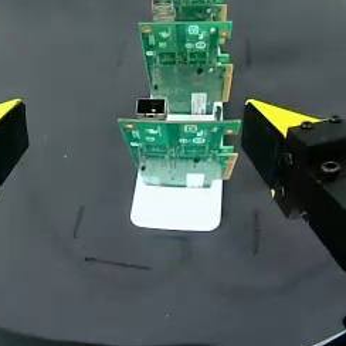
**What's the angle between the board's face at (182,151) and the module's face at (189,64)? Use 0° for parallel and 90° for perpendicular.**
2°.

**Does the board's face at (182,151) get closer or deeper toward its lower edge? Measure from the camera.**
Deeper.

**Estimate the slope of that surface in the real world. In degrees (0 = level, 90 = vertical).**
90°.

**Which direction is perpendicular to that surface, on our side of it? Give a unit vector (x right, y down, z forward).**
[-0.09, 0.94, -0.33]

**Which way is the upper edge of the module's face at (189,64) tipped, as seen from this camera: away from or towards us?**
Towards.

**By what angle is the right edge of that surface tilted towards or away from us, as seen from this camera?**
Towards by 7°.

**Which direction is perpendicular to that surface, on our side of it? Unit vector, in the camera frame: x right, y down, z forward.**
[-0.13, 0.94, -0.33]

